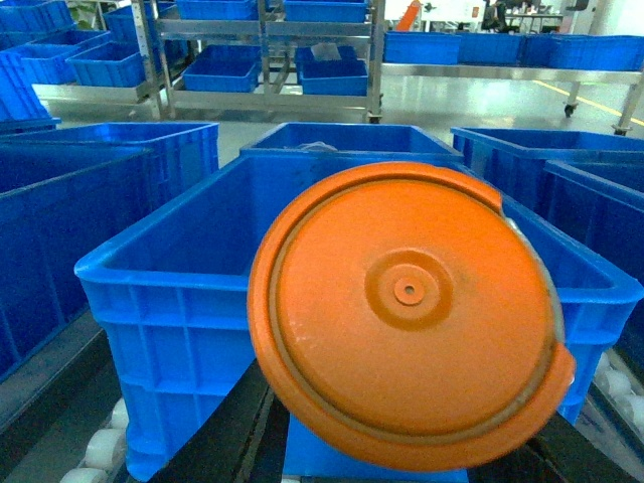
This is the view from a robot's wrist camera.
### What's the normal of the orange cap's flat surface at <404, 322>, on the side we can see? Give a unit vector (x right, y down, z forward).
[-0.02, -0.16, -0.99]

